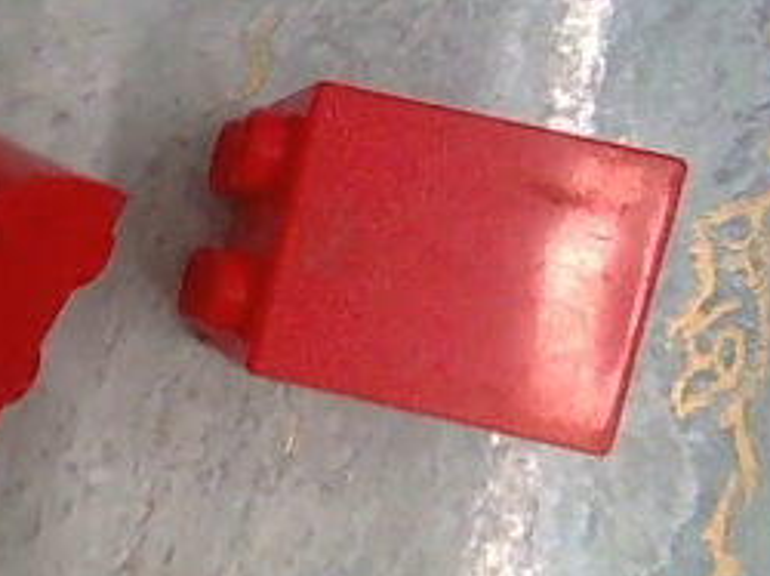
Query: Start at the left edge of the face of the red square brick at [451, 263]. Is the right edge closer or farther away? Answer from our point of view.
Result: farther away
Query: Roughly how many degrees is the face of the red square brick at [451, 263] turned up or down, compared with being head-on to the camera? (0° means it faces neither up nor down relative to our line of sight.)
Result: 3° down
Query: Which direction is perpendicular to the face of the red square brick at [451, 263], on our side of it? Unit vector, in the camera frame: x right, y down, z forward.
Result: [0.28, 0.07, -0.96]
